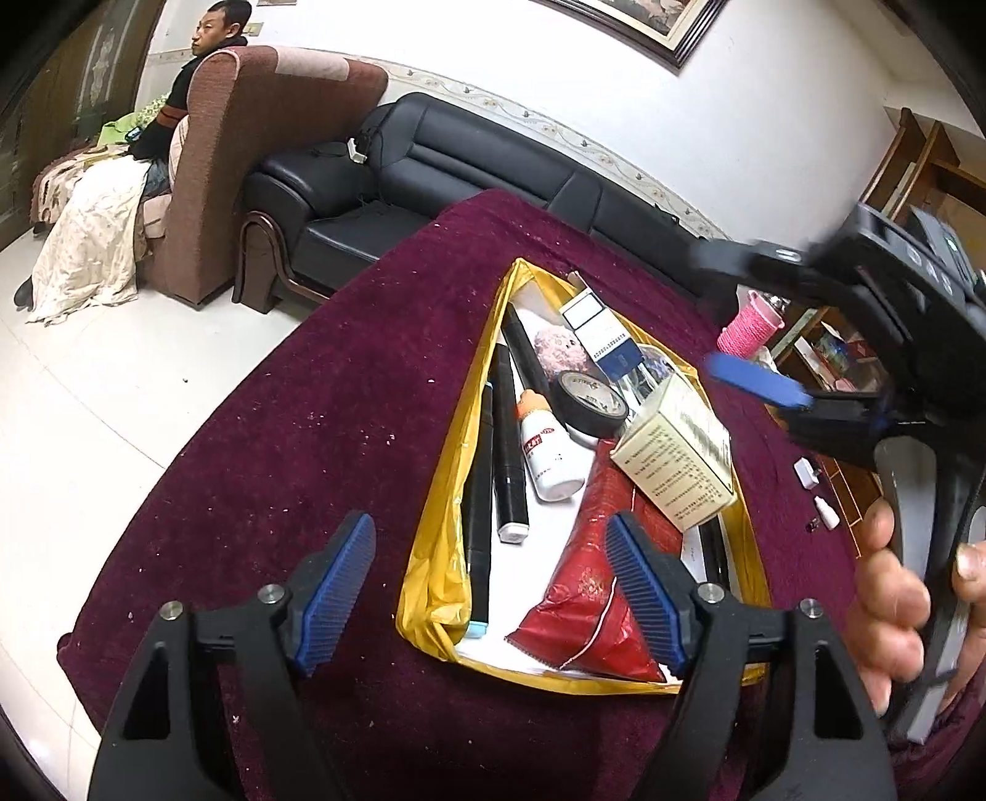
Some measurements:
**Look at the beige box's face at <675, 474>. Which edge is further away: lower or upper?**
lower

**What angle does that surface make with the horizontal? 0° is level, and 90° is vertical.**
84°

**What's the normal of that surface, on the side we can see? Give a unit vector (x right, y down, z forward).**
[-0.46, 0.33, -0.82]

